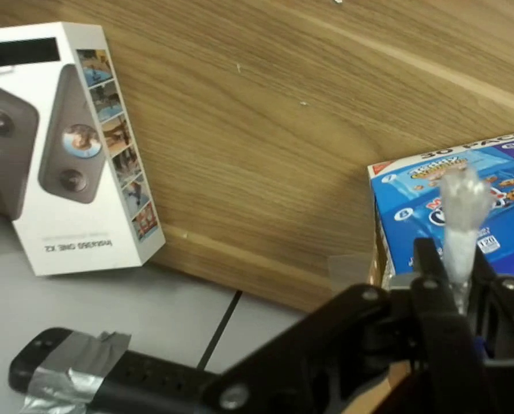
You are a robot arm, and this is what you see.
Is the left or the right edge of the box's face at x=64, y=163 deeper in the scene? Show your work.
Normal (right, down, forward): x=-0.19, y=0.35, z=-0.92
Result: left
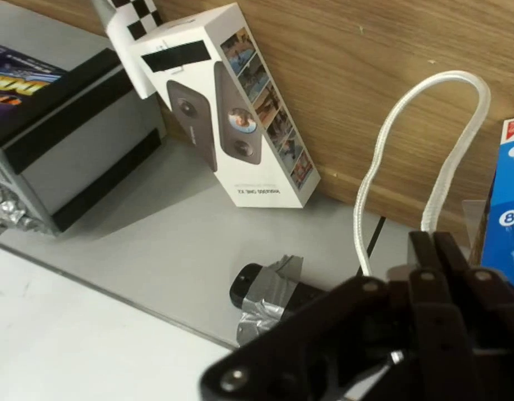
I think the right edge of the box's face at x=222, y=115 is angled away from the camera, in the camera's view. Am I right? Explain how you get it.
Normal (right, down, forward): x=-0.45, y=0.69, z=-0.57
Result: no
